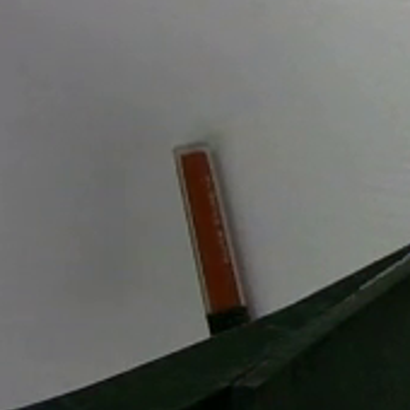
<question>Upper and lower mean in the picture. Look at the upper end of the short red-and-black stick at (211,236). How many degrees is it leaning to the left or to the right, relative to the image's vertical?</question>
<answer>12 degrees left</answer>
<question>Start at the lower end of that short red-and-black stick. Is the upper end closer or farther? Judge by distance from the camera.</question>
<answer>farther</answer>
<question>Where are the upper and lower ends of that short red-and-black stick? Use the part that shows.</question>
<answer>(191,144) and (230,328)</answer>
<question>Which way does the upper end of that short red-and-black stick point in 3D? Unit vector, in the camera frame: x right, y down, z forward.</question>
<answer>[-0.19, -0.96, 0.19]</answer>
